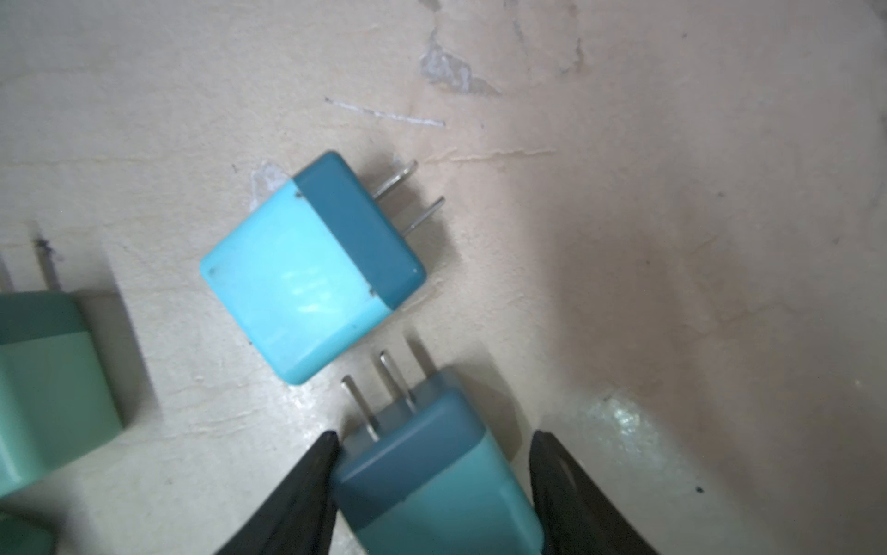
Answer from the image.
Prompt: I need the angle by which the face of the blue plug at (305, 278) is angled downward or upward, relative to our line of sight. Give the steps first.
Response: Normal (right, down, forward): [0.04, -0.03, -1.00]
Result: 1 degree up

